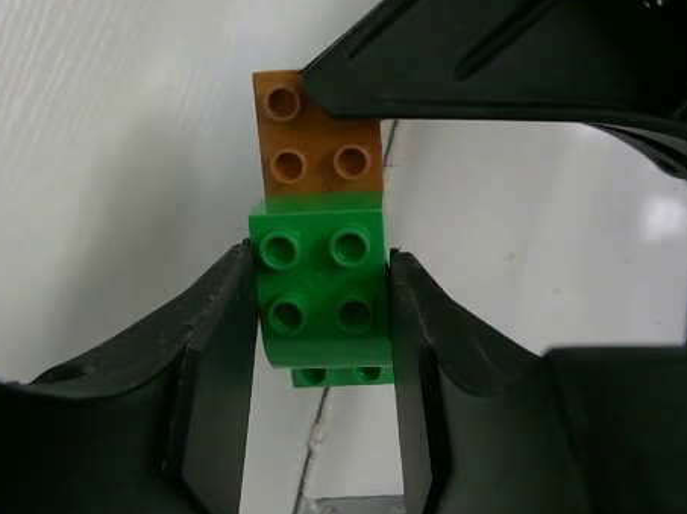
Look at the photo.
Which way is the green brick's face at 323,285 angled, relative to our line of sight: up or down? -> Down
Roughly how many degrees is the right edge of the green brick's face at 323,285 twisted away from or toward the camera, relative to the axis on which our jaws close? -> Toward by 3°
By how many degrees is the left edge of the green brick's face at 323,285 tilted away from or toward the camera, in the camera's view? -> Away by 6°
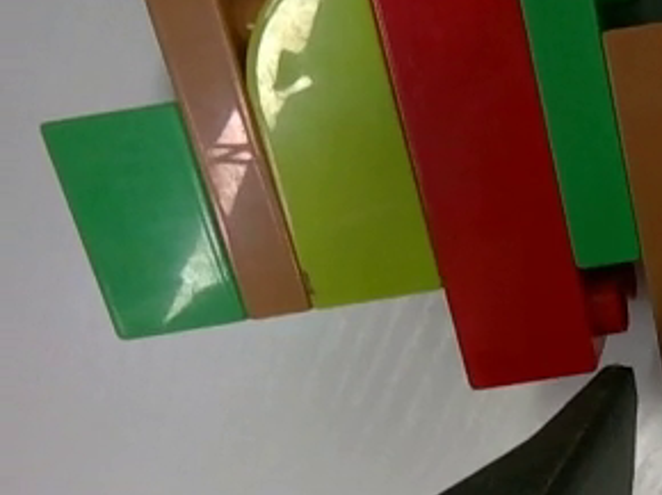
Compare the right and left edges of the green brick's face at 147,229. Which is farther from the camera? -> Left
